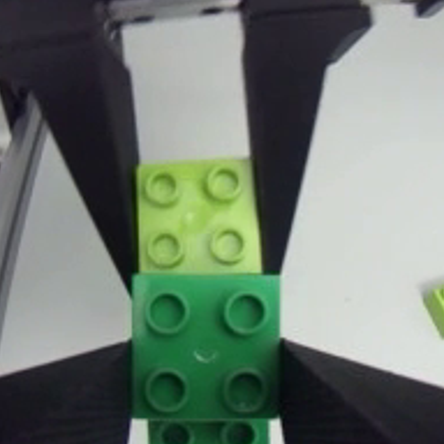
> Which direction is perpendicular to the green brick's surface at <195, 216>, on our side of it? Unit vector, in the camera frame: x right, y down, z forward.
(-0.01, -0.21, -0.98)
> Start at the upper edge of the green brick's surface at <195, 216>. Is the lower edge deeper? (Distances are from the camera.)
no
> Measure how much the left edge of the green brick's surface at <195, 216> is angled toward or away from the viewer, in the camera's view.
away from the viewer by 3 degrees
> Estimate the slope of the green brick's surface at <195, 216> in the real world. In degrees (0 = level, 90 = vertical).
26 degrees
